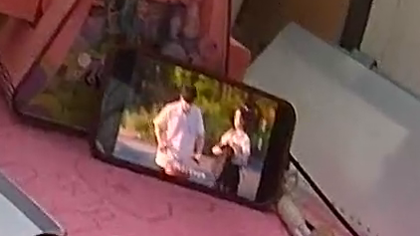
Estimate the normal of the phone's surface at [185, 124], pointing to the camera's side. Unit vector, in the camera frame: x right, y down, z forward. (0.42, 0.03, -0.91)
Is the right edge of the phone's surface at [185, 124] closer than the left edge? No.
